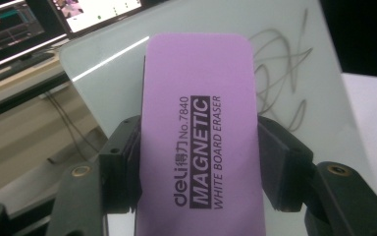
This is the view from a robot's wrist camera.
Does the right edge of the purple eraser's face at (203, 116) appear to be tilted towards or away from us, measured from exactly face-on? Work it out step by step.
Normal (right, down, forward): x=0.08, y=-0.05, z=-1.00
Result: away
